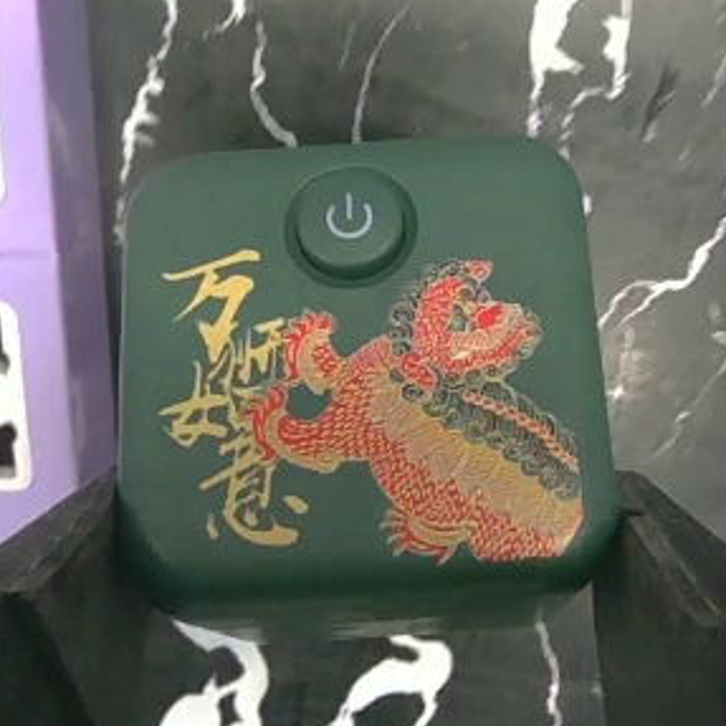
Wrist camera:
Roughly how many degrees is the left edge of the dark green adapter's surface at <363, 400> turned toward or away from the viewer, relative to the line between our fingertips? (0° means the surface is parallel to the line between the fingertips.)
1° away from the viewer.
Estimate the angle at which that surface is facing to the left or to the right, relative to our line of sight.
5° to the left.
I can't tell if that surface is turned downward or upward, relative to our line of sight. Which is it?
Upward.
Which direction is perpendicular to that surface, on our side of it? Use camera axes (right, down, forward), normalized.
(-0.08, -0.31, -0.95)
